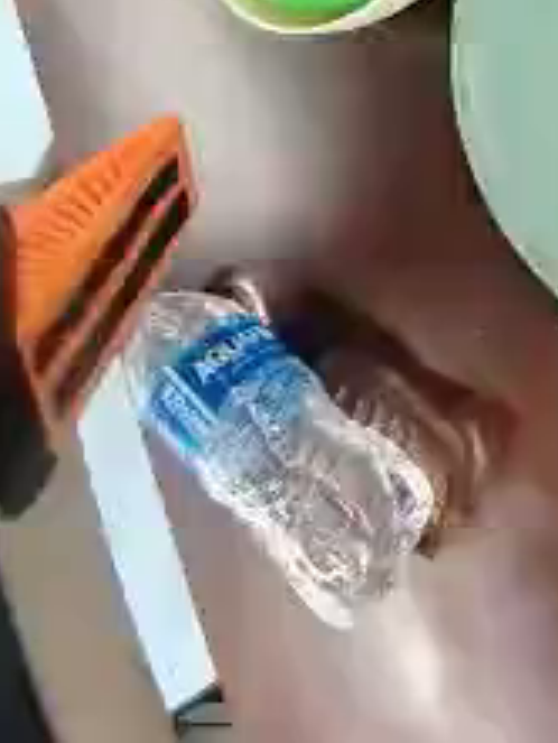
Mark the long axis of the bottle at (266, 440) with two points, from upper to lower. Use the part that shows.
(146, 307) and (396, 581)

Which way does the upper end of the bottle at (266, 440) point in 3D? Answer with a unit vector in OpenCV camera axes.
(-0.66, -0.63, 0.41)

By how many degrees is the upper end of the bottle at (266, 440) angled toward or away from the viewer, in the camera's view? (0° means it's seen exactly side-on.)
away from the viewer by 23 degrees

